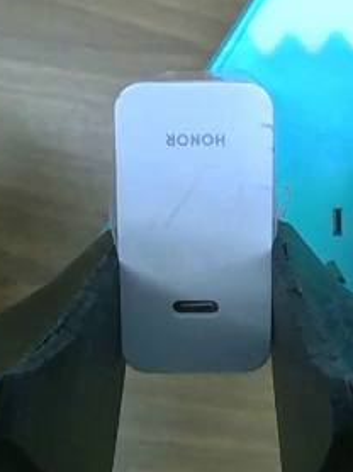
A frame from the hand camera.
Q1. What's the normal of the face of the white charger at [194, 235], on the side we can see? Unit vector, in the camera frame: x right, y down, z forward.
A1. [-0.06, 0.19, -0.98]

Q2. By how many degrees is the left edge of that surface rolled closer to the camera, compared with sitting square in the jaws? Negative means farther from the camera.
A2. 1

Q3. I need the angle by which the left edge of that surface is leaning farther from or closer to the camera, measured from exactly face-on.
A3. 2° farther

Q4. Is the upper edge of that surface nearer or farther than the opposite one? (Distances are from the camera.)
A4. nearer

